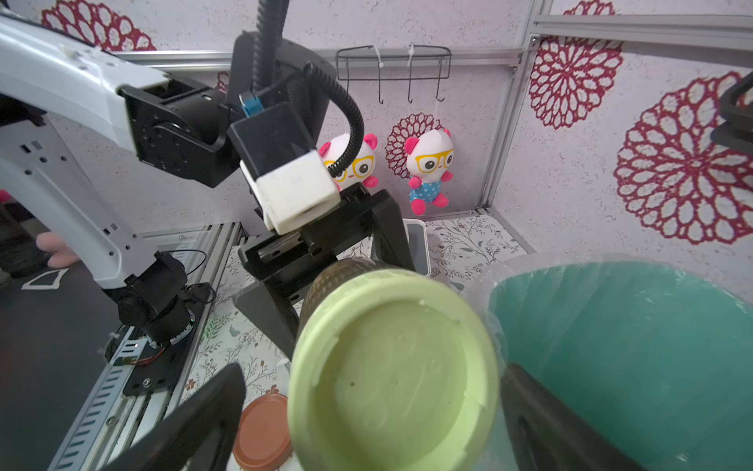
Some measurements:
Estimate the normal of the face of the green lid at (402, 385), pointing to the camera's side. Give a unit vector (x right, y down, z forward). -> [0.19, 0.07, -0.98]
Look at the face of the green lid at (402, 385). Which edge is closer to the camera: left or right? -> left
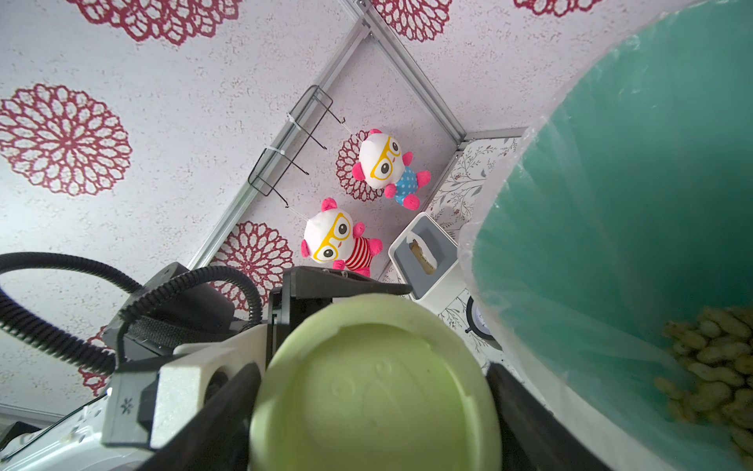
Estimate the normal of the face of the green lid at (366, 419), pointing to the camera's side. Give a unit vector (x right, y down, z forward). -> [-0.02, -0.10, -0.99]
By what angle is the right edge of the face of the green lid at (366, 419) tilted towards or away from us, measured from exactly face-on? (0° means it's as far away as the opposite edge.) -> towards by 3 degrees
